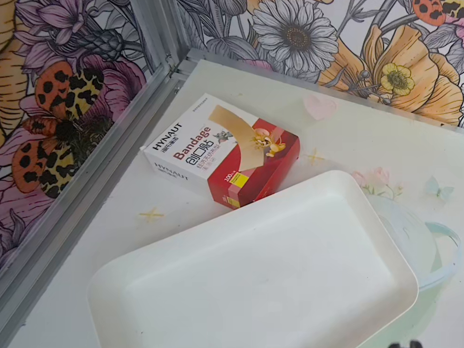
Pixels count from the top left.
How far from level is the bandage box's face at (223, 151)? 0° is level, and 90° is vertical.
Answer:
2°
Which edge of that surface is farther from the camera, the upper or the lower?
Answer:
Upper
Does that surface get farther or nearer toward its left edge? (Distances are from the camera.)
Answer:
Farther
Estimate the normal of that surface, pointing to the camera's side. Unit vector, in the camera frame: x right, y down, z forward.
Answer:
(-0.15, -0.54, -0.83)
